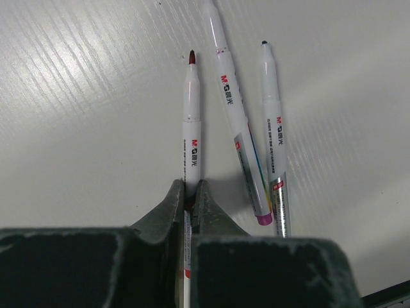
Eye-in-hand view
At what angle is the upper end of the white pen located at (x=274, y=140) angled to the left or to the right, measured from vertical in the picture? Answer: left by 5°
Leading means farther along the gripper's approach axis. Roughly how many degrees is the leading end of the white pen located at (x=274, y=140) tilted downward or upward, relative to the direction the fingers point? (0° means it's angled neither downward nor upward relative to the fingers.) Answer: up by 53°
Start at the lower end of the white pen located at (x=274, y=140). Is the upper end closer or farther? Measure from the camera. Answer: closer
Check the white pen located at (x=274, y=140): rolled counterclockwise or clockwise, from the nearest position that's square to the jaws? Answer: CCW
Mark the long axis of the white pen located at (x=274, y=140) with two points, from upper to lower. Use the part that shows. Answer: (x=265, y=40) and (x=282, y=237)
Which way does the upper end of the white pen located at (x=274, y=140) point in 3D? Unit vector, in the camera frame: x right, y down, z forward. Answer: [-0.14, -0.97, -0.21]
